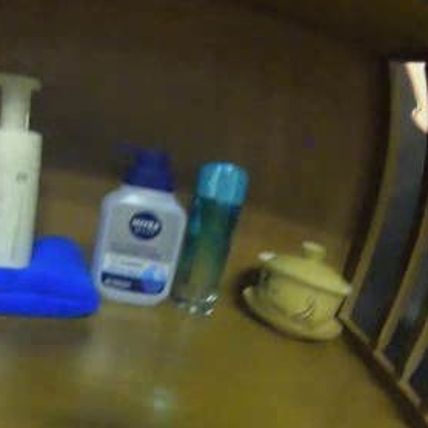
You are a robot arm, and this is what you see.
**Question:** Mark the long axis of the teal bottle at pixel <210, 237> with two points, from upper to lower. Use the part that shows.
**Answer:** <227, 162> and <189, 312>

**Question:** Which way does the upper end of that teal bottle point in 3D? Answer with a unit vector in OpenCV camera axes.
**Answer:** x=0.25, y=-0.95, z=-0.17

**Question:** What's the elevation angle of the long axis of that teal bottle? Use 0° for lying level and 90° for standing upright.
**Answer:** 89°.

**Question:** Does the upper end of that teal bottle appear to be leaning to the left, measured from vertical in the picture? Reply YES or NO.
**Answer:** NO

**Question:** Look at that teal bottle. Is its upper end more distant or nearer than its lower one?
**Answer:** Nearer.

